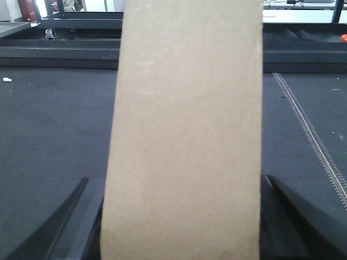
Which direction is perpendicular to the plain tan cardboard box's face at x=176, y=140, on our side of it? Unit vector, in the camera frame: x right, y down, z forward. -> [-0.04, -0.07, -1.00]
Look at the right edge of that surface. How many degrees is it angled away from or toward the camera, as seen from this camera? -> 2° toward the camera
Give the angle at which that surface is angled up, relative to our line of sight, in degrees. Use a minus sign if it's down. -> 2
